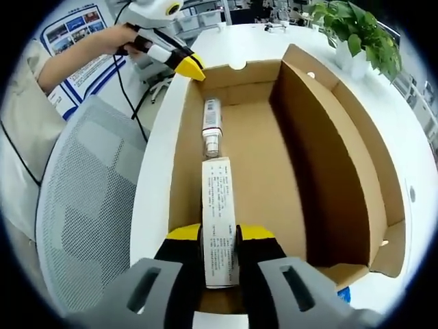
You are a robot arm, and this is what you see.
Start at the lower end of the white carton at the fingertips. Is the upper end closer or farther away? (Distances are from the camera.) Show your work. Ends: upper [216, 158]; lower [222, 287]
Axis, lower to upper (right, down, forward): [-0.04, -0.86, 0.50]
Result: Farther away.
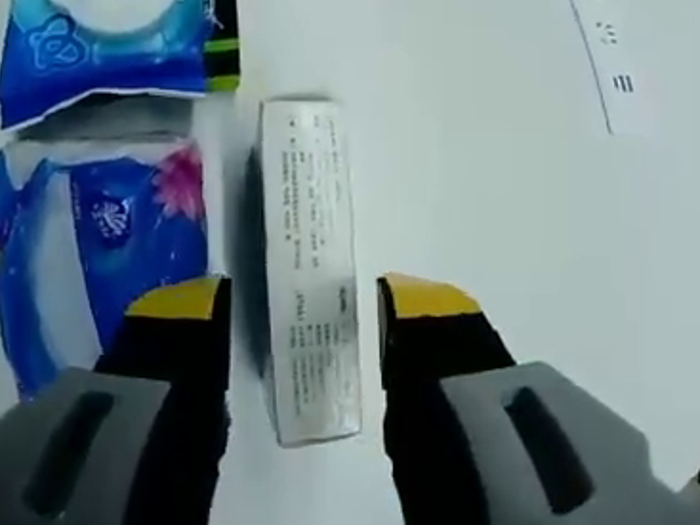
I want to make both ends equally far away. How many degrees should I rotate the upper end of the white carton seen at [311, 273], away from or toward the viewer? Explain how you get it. Ends: upper [302, 97]; lower [320, 446]
Axis, lower to upper (right, down, forward): [-0.06, -0.99, -0.08]
Result: Turn it 7° away from the viewer.
